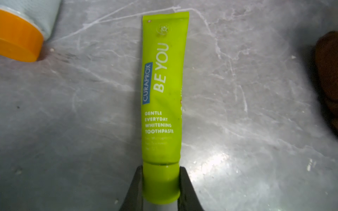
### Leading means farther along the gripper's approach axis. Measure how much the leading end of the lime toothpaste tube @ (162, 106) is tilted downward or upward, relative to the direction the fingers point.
Up by 53 degrees

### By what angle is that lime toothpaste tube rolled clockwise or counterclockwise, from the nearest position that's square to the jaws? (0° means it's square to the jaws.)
CW by 2 degrees

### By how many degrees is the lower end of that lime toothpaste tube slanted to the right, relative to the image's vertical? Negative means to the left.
-1

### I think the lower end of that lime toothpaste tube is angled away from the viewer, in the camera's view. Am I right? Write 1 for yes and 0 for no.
0

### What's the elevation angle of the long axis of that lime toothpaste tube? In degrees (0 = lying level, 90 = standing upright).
2 degrees

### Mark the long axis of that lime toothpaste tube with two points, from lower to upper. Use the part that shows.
(160, 204) and (164, 10)

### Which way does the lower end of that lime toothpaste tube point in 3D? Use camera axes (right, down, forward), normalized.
(-0.01, 0.98, -0.18)

